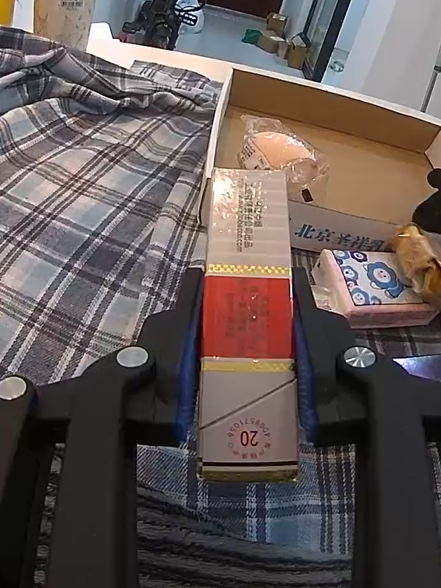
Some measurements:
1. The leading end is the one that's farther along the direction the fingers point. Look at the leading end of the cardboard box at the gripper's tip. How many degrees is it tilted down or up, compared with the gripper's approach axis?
37° up
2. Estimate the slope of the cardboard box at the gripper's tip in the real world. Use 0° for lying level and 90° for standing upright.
16°
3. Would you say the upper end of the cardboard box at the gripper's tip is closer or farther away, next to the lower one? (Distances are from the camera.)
Farther away
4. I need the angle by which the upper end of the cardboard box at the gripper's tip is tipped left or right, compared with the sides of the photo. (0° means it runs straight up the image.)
1° right
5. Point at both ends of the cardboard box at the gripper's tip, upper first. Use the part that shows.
column 250, row 168 and column 247, row 481
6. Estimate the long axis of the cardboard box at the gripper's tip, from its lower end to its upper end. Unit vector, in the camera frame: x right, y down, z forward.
[0.04, -0.93, 0.36]
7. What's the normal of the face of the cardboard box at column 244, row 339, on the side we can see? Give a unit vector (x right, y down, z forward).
[-0.01, -0.36, -0.93]
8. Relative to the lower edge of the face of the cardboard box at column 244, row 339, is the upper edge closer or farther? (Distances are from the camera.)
Farther
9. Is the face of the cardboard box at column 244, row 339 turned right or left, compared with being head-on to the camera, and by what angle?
3° right
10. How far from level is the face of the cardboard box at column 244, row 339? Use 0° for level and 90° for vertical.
20°
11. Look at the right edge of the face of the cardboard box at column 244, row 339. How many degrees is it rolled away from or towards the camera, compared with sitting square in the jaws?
2° away
